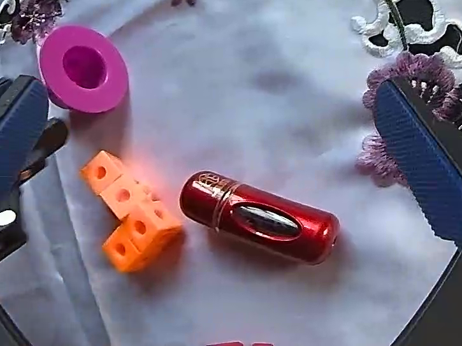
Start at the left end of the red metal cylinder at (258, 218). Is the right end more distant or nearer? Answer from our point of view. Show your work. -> Ends: right (334, 244); left (183, 186)
Axis, left to right (right, down, forward): (0.85, 0.35, -0.39)
Result: nearer
